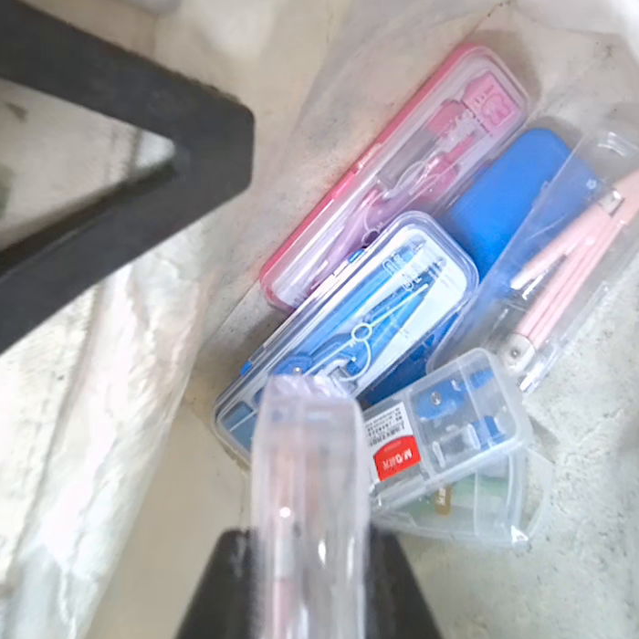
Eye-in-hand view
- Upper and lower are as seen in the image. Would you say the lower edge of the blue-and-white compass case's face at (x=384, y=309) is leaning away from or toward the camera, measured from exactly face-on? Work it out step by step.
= Normal (right, down, forward): (-0.29, 0.21, -0.93)
Result: Away.
